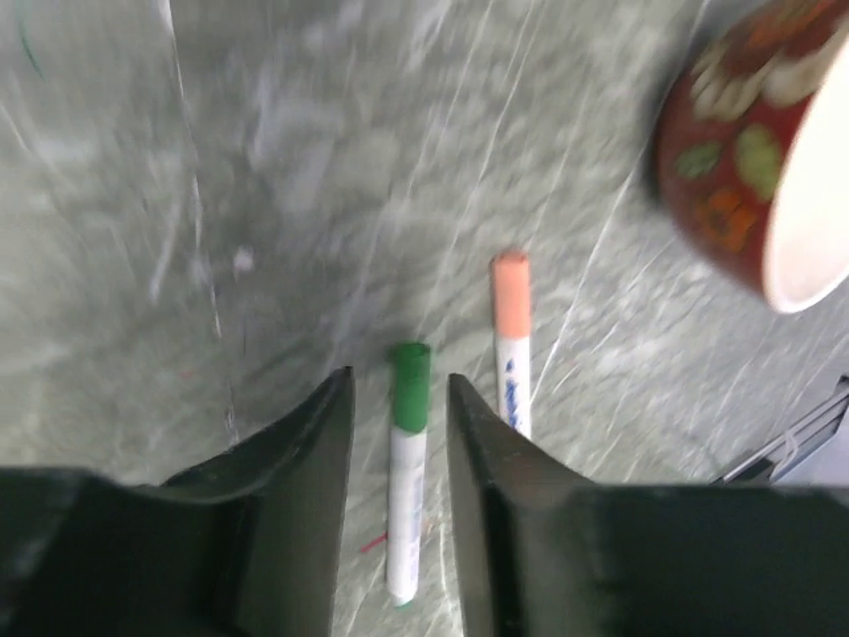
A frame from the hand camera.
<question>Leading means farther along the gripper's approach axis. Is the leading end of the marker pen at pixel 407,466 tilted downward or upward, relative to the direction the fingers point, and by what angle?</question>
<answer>67° upward</answer>
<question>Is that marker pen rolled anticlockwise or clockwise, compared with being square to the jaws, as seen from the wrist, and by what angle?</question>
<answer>3° clockwise</answer>
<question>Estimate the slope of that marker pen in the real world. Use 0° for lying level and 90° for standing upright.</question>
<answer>1°</answer>
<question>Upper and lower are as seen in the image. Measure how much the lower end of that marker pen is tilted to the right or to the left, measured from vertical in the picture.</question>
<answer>3° to the left</answer>
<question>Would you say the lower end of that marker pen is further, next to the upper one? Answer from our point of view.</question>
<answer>Yes</answer>
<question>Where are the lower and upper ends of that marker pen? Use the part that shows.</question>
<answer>400,605 and 412,342</answer>
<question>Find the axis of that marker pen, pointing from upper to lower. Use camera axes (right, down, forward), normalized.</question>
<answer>(-0.05, 0.89, 0.46)</answer>
